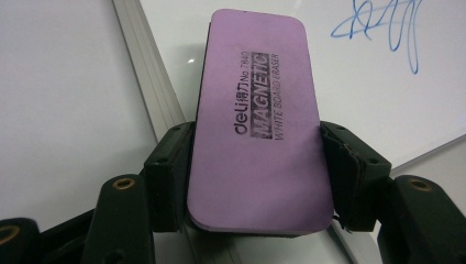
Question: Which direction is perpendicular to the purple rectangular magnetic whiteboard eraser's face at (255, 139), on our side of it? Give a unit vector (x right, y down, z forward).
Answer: [0.12, -0.45, -0.88]

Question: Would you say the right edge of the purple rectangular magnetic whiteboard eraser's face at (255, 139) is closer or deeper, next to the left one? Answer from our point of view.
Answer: deeper

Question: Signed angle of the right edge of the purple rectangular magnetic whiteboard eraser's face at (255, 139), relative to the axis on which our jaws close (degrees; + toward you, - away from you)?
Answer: -7

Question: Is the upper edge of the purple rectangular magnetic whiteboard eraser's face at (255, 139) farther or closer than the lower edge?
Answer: farther

